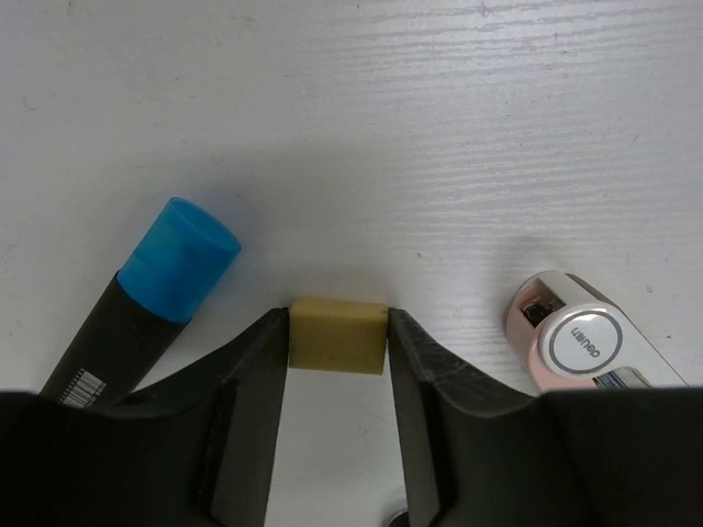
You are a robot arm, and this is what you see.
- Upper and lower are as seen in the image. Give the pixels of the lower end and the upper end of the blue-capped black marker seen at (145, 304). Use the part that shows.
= (69, 408) and (211, 216)
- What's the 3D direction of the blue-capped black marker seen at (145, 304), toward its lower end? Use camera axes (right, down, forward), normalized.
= [-0.65, 0.72, 0.26]
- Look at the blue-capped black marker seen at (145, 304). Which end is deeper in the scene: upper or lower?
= The lower end.
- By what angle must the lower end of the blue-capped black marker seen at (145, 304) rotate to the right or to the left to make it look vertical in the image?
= Turn it 37° to the right.
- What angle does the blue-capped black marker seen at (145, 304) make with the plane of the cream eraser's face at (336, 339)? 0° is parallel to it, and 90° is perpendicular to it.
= 2°.
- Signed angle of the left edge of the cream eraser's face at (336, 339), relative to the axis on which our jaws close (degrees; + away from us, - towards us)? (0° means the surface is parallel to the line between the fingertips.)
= 0
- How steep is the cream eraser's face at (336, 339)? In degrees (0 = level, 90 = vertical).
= 1°.
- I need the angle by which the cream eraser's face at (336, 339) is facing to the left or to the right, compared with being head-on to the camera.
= 3° to the left.
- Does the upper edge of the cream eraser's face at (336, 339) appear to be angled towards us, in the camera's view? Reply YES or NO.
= YES
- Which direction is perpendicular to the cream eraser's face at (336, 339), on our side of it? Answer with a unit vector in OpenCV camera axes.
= [-0.02, 0.29, -0.96]
